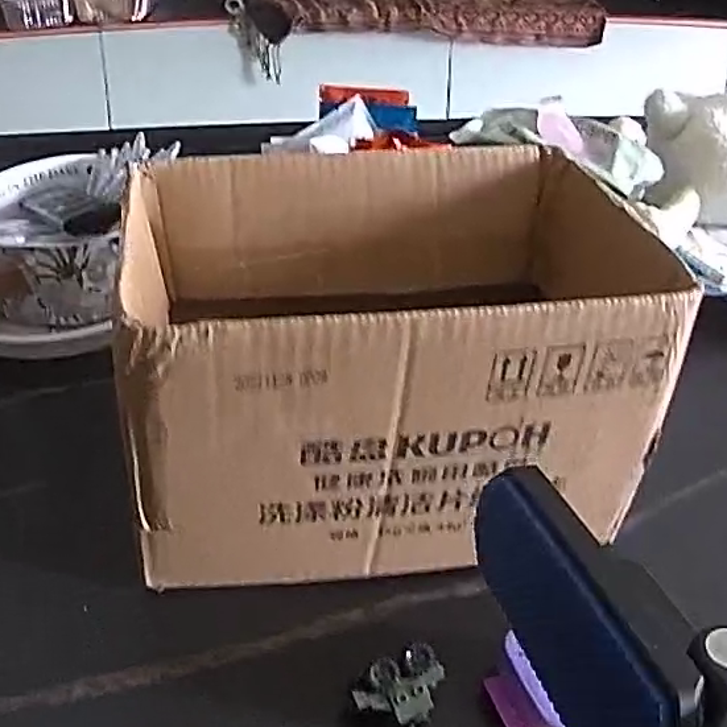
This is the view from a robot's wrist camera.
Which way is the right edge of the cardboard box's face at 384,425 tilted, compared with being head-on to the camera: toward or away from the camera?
Away from the camera

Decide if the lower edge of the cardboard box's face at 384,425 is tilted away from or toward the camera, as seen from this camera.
Away from the camera

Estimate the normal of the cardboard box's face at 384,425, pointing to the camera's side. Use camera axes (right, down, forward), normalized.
(0.17, 0.62, -0.77)

